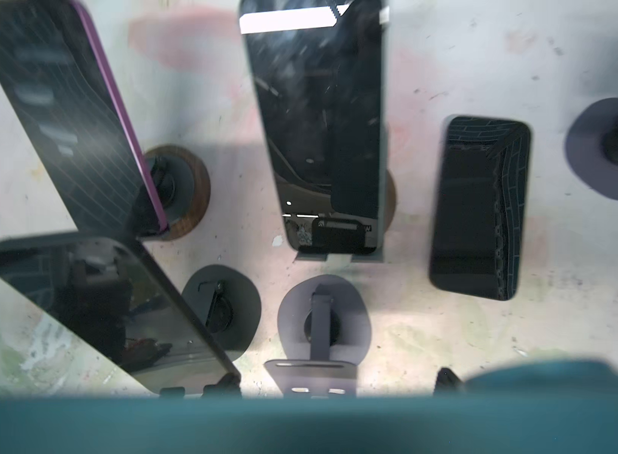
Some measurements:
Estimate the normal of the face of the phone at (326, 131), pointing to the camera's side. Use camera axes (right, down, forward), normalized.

[-0.17, 0.56, -0.81]

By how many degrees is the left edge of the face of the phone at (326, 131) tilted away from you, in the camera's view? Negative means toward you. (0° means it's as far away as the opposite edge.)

7

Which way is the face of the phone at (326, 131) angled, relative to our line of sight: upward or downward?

down

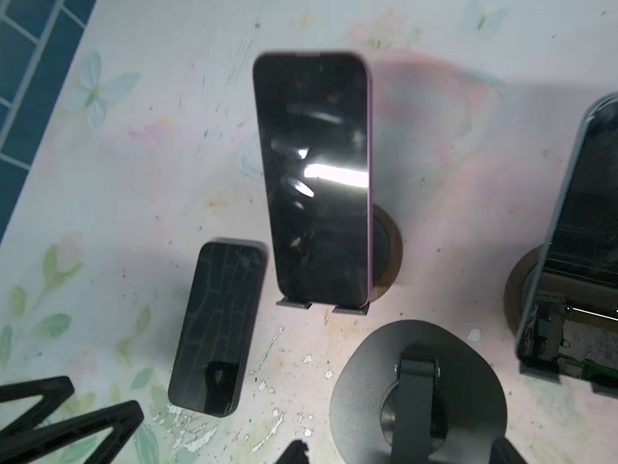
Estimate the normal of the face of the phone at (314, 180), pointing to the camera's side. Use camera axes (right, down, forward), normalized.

[-0.43, 0.26, -0.86]

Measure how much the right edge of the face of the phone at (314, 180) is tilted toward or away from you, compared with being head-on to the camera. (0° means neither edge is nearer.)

toward by 25 deg

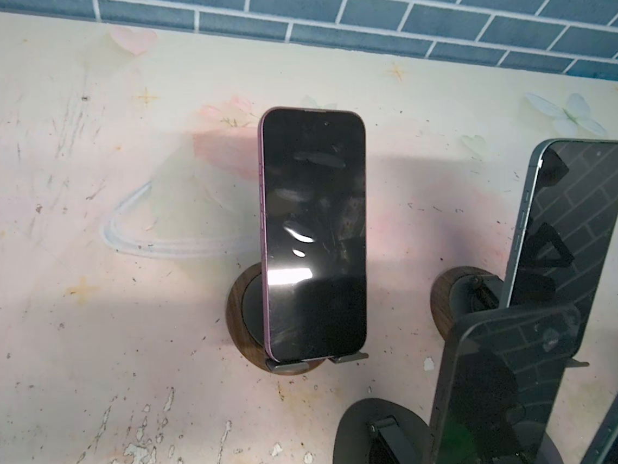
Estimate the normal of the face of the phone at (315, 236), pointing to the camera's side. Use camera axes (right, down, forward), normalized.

[0.40, -0.02, -0.91]

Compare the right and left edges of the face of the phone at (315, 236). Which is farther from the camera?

right

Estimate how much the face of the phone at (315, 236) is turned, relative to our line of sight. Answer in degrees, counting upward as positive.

1

